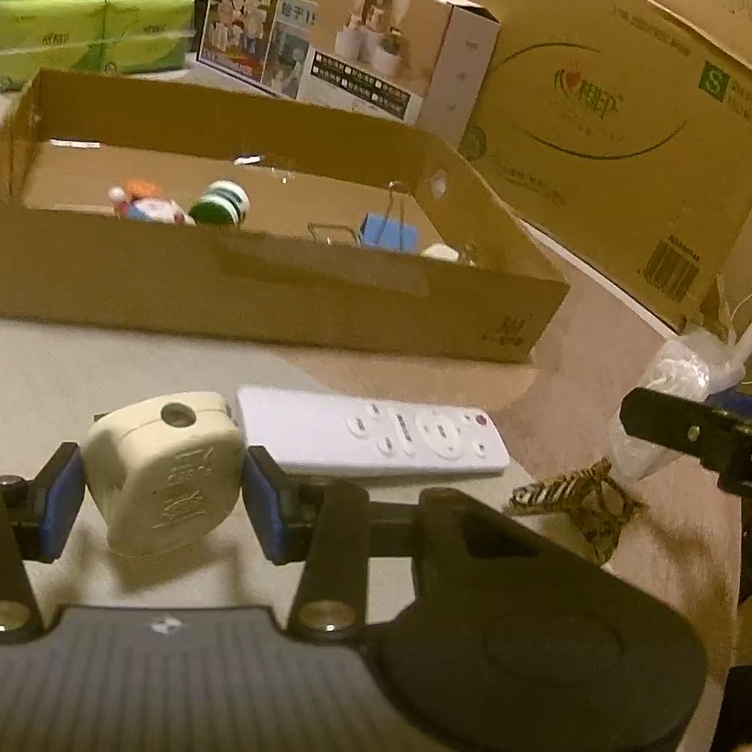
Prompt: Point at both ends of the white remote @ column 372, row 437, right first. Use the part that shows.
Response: column 511, row 444 and column 232, row 427

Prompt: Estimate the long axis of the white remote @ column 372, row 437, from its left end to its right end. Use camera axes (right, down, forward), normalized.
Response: x=0.82, y=0.11, z=0.57

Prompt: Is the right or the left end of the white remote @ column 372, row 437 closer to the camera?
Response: Left

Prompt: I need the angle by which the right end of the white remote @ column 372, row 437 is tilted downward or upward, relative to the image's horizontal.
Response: 3° down

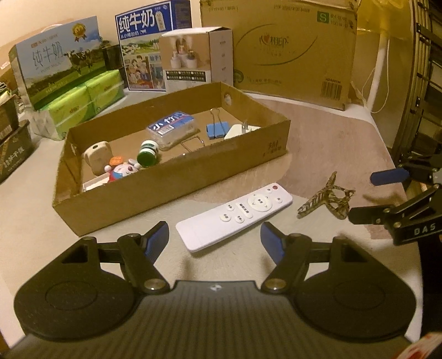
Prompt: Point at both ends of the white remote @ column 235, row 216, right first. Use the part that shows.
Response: column 288, row 188 and column 181, row 241

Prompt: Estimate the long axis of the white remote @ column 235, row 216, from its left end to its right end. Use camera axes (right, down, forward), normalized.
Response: x=0.83, y=-0.32, z=0.46

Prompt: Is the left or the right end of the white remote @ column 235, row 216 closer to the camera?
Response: Left

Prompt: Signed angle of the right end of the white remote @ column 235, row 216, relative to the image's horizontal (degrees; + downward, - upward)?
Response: -26

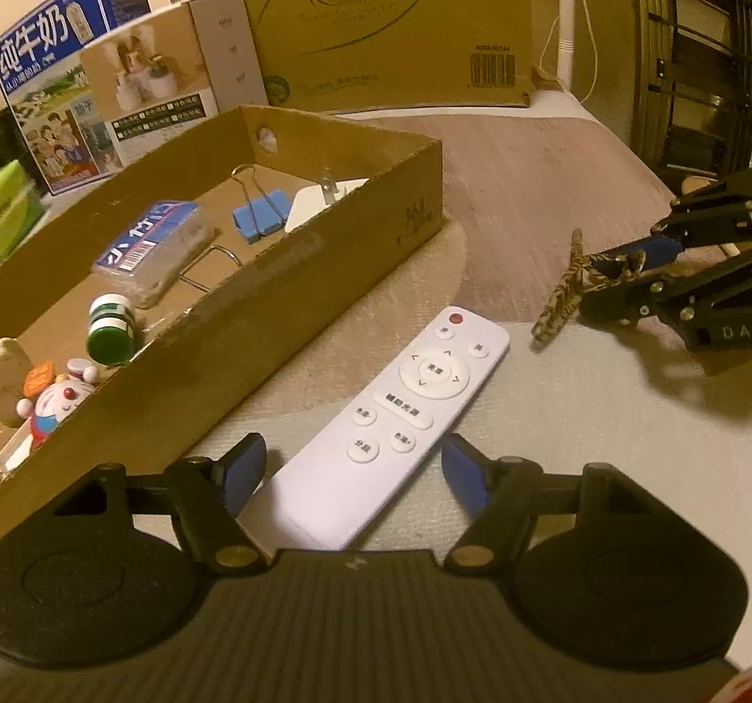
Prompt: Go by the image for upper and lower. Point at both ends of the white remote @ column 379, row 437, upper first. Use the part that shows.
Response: column 487, row 313 and column 265, row 553

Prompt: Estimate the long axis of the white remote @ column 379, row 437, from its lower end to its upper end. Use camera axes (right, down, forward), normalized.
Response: x=0.62, y=-0.58, z=0.52

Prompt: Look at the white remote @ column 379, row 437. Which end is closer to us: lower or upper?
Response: Lower

